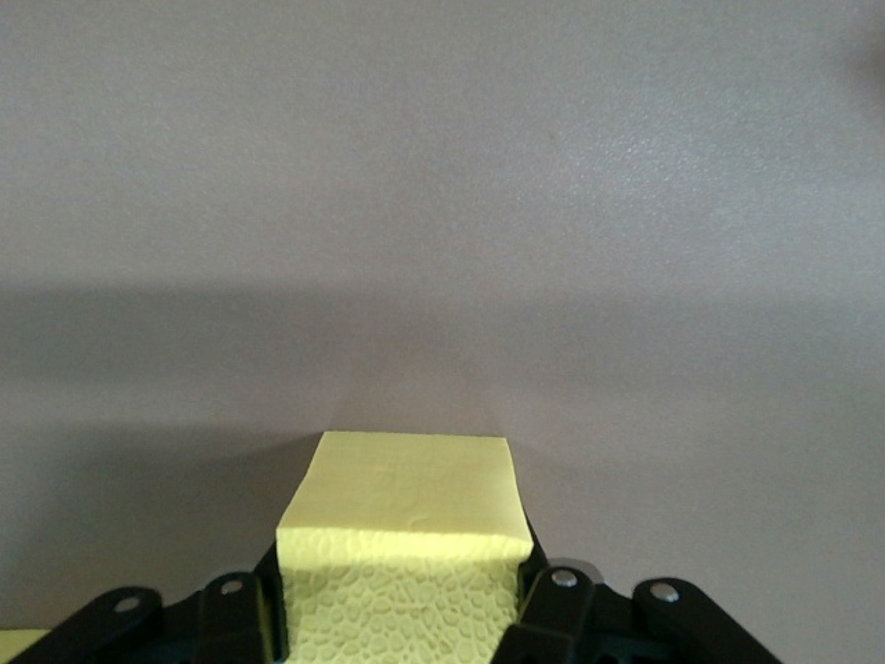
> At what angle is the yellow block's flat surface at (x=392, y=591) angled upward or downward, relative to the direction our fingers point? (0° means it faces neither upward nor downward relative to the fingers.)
0 degrees
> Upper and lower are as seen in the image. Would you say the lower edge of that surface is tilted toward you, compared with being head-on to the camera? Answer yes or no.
no
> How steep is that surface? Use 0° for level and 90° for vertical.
3 degrees
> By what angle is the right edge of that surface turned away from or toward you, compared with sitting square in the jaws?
away from me by 2 degrees
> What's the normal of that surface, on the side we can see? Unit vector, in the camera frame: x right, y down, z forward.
x=0.04, y=0.10, z=-0.99
